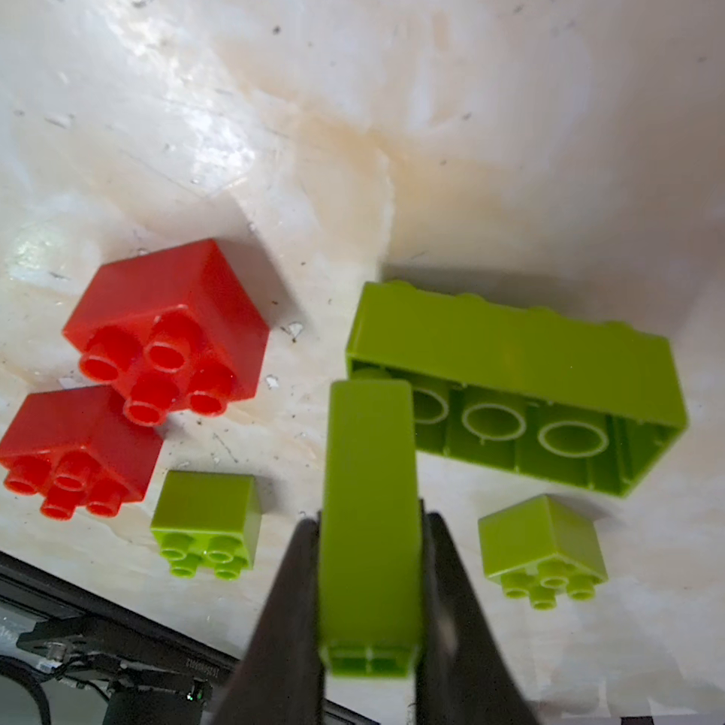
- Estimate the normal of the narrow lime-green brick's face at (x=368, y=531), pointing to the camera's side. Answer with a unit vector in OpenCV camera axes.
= x=0.06, y=-0.55, z=-0.83
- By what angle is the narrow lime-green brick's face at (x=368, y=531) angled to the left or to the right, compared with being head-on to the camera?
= 4 degrees right
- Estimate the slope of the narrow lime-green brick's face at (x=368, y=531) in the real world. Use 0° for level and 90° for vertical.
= 86 degrees
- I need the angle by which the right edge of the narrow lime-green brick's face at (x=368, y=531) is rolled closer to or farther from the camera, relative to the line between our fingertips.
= 3 degrees farther
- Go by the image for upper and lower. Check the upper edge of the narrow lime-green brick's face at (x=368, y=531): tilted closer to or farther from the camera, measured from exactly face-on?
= farther
